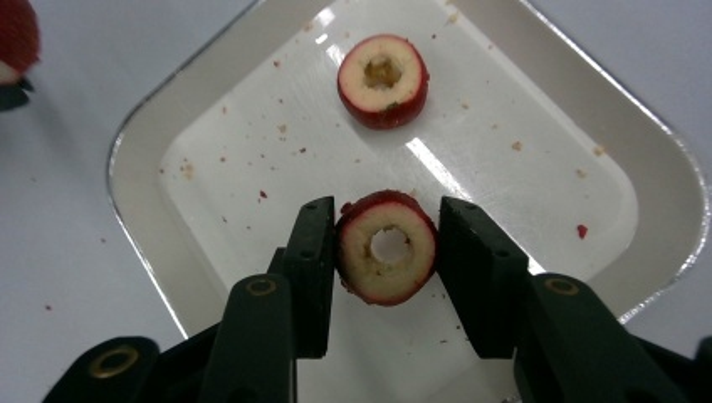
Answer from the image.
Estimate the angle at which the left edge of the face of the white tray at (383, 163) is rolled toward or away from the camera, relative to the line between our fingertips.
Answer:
12° away
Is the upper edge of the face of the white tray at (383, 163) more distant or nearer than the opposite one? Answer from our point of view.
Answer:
more distant
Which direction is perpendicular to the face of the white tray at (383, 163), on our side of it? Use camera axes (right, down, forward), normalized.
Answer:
[-0.21, -0.14, -0.97]
